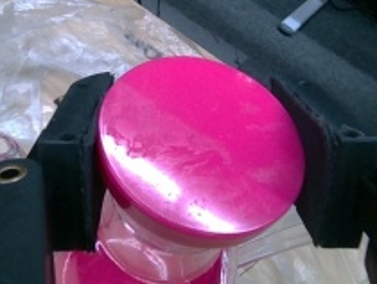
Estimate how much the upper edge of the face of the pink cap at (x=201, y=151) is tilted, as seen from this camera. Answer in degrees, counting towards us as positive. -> -31
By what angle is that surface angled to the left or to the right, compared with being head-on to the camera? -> 15 deg right
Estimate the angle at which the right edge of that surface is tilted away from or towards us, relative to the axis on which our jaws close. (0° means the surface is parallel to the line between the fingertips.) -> 7 deg away
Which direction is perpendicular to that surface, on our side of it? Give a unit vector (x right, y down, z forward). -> [0.20, -0.52, -0.83]
